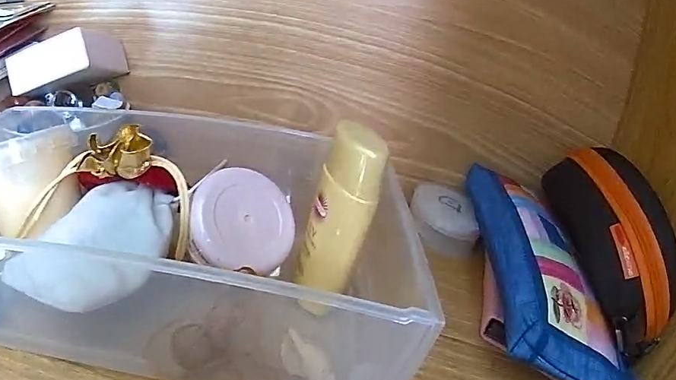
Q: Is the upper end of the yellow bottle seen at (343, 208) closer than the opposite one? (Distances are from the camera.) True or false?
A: true
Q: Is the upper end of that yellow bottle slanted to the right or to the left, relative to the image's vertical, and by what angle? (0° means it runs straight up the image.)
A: right by 17°
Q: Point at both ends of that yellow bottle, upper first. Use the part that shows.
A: (366, 126) and (316, 290)
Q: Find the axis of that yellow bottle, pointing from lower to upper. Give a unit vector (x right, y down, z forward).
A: [0.27, -0.88, -0.39]
